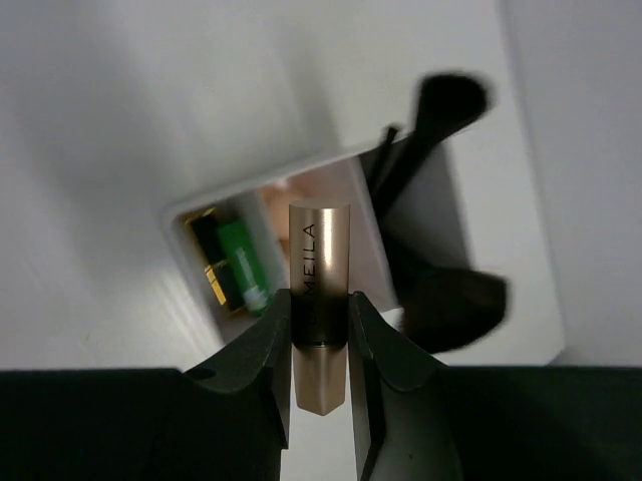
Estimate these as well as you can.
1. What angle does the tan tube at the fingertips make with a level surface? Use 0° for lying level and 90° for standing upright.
6°.
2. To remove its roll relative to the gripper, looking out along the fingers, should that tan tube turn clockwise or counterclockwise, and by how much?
Turn it CW by 1°.
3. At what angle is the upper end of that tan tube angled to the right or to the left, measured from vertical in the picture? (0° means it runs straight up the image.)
Left by 1°.
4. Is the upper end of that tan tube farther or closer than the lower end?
Closer.
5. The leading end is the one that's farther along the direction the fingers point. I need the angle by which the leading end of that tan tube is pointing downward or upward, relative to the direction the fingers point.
Up by 57°.
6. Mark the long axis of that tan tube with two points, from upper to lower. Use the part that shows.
317,198 and 321,414
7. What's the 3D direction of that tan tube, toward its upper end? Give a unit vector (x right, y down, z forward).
x=-0.02, y=-0.97, z=-0.26
